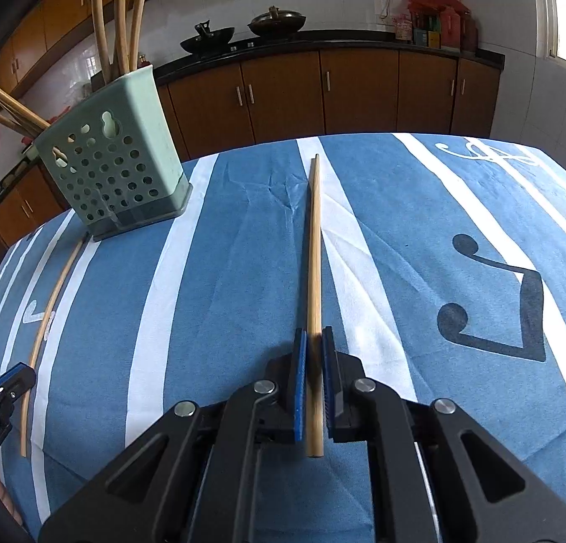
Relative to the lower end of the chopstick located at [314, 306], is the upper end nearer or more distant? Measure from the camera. More distant.
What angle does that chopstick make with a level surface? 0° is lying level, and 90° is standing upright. 4 degrees.
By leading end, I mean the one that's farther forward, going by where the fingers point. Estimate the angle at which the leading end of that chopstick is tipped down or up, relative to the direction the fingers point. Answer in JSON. {"direction": "up", "degrees": 32}
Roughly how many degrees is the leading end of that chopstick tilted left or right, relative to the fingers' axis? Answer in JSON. {"direction": "none", "degrees": 0}
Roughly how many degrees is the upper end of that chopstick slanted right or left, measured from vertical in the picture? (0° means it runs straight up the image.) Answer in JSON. {"direction": "none", "degrees": 0}
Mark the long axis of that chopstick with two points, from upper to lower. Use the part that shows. [315, 154] and [313, 457]
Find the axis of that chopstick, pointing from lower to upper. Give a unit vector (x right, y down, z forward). [0.09, -0.73, 0.68]
